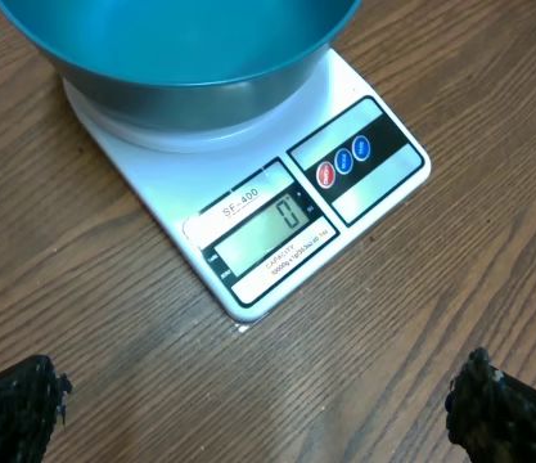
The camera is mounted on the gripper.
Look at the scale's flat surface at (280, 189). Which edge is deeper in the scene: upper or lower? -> Upper
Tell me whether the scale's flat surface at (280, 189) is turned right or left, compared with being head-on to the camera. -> Right
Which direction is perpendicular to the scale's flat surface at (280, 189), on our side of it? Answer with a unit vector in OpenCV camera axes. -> [0.15, -0.24, -0.96]
